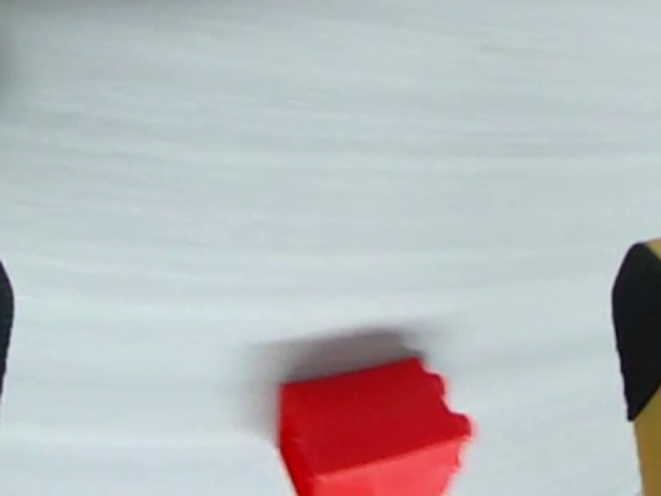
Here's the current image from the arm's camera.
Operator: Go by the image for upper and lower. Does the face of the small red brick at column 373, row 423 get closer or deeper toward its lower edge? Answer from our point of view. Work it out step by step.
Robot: Normal (right, down, forward): (0.10, -0.77, -0.63)
Result: Closer
